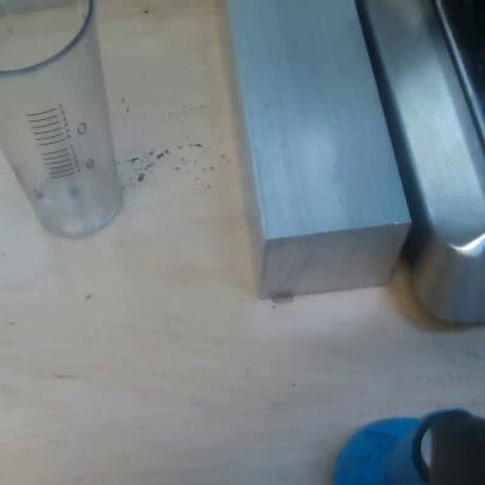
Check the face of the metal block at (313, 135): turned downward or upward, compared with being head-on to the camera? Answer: Upward
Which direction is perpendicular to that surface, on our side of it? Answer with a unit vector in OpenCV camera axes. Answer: [0.01, -0.48, -0.87]
